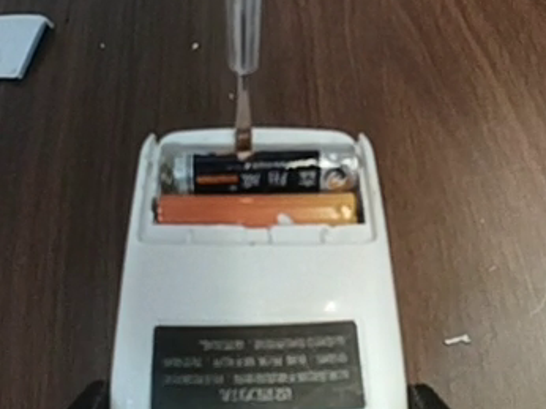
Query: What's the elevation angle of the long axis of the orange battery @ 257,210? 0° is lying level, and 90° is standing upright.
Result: 13 degrees
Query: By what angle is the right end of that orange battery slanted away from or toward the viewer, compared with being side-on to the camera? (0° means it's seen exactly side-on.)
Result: Away by 1 degree
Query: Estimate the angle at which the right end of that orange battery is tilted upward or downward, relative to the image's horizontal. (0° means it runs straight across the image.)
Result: Up by 1 degree
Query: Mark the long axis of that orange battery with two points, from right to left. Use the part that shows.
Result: 357,208 and 157,211
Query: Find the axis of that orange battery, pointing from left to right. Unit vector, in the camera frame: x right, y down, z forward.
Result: (1.00, -0.01, 0.05)
